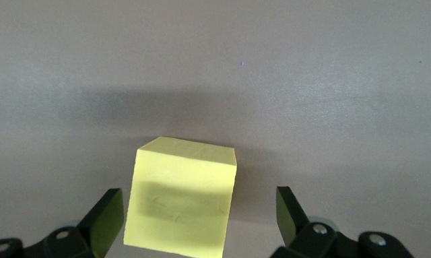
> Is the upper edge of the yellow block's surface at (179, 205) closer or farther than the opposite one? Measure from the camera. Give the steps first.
Normal (right, down, forward): [-0.02, 0.10, -0.99]
Result: Closer.
